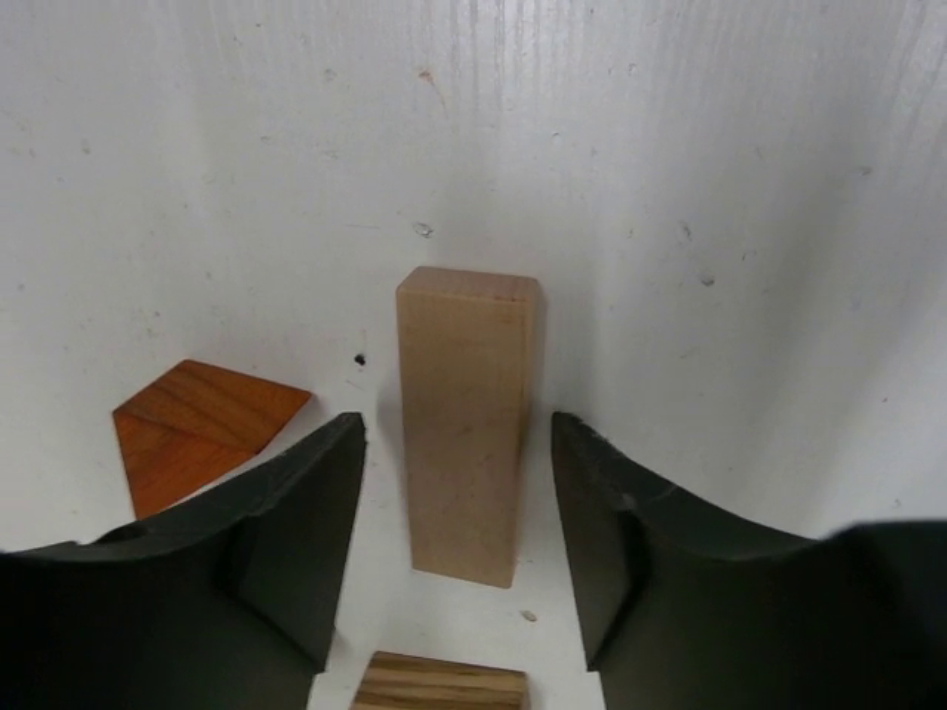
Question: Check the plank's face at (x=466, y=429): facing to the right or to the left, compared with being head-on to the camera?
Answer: left

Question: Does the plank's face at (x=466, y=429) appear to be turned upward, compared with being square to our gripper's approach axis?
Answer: yes

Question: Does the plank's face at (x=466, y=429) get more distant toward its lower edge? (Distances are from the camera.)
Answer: yes

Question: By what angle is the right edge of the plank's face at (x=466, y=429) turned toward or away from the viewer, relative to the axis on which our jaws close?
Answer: 14° toward

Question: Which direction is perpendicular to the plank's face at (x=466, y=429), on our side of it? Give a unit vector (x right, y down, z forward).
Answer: (-0.25, 0.46, -0.85)

